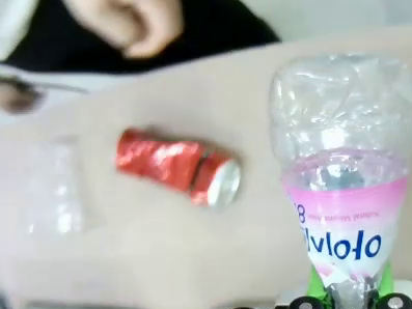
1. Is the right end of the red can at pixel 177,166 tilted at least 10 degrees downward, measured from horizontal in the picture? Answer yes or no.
Yes.
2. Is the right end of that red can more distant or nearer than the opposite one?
Nearer.
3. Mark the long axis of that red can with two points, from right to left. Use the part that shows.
238,186 and 117,144
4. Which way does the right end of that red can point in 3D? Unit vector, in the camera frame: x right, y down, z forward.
x=0.89, y=0.28, z=-0.36
